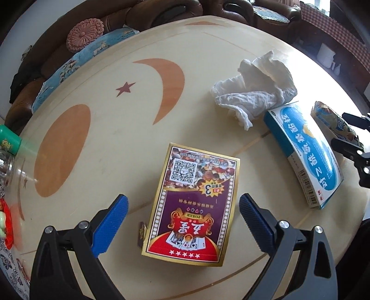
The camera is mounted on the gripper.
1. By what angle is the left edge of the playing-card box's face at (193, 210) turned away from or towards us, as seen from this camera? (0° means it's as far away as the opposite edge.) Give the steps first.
Normal (right, down, forward): x=0.07, y=-0.39, z=-0.92
Result: 8 degrees towards.
